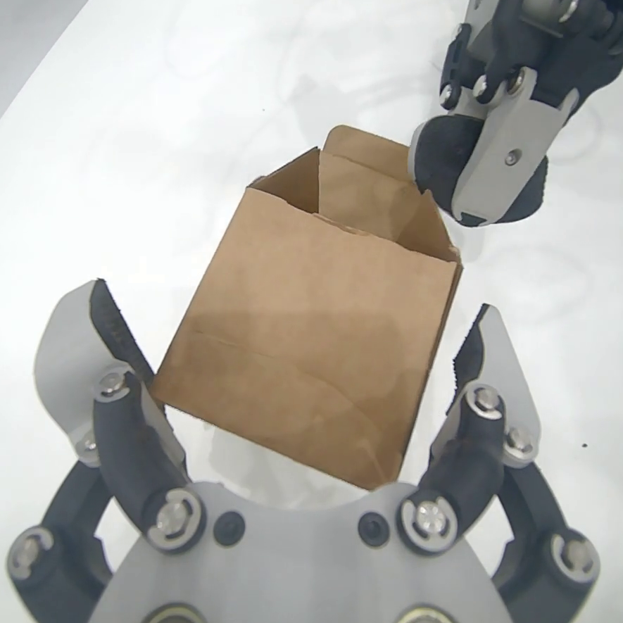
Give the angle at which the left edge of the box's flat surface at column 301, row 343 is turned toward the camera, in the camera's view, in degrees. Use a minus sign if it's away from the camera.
1
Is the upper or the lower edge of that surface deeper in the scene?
Upper.
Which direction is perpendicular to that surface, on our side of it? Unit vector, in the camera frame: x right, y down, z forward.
x=0.05, y=-0.27, z=-0.96
